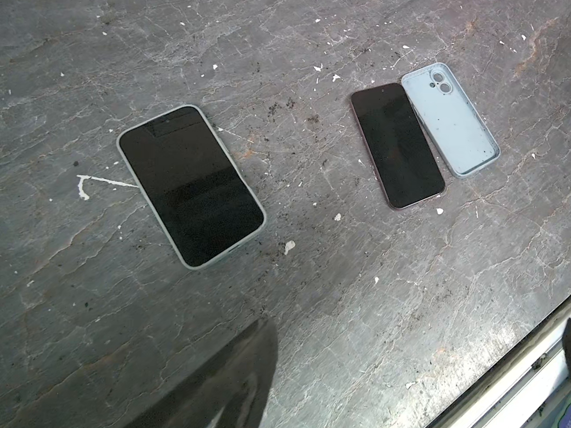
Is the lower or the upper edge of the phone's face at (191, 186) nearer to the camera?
Lower
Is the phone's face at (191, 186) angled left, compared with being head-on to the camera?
Yep
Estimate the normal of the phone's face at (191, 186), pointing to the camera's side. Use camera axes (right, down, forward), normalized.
(-0.17, -0.25, -0.95)
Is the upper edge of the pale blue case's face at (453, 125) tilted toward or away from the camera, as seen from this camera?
Away
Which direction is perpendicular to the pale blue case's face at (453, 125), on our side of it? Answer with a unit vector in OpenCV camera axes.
(-0.17, -0.26, -0.95)
